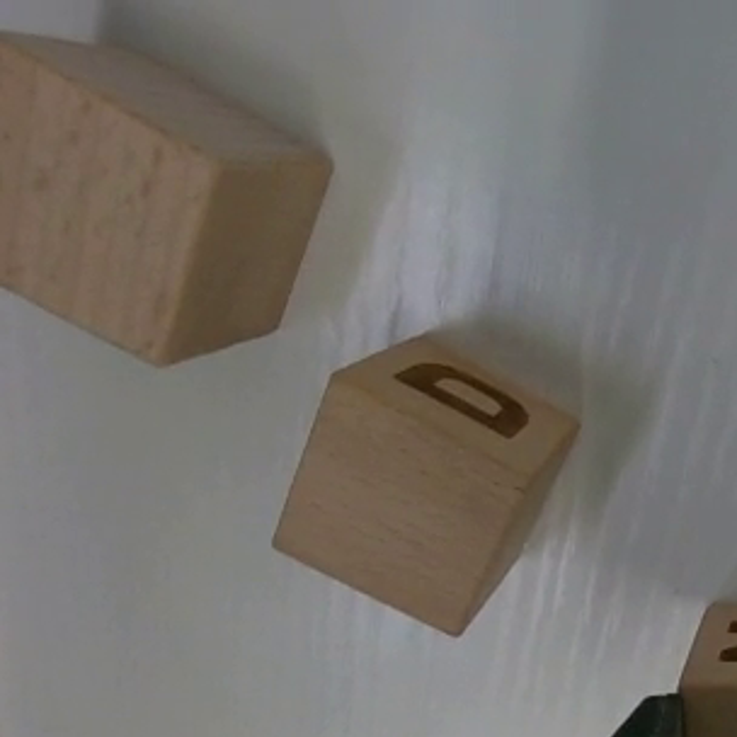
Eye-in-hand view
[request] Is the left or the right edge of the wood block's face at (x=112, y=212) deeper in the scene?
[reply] left
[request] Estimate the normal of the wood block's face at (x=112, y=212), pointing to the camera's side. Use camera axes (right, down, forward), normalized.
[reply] (-0.36, 0.22, -0.91)
